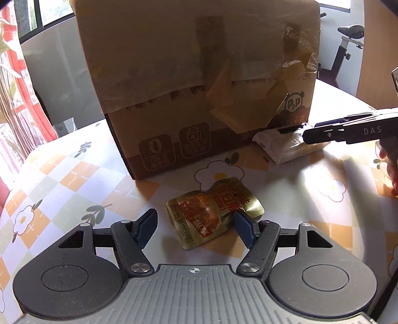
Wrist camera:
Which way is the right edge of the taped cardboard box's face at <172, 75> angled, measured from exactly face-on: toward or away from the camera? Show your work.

Normal (right, down, forward): x=0.37, y=0.59, z=-0.72
Result: away from the camera

